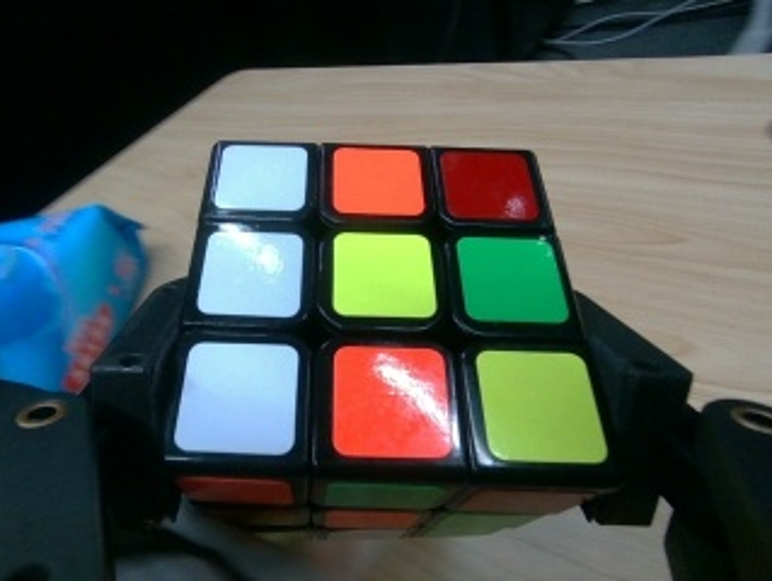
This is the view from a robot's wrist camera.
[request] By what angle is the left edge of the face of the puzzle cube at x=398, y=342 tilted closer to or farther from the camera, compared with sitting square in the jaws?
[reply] farther by 1 deg
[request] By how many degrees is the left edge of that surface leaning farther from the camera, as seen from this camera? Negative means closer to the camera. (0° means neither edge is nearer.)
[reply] -9
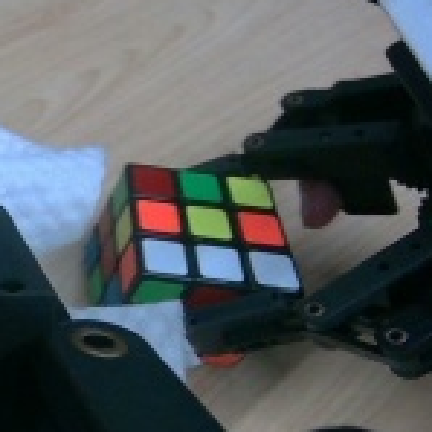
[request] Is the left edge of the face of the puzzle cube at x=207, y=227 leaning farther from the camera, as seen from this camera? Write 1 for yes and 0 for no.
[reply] 0
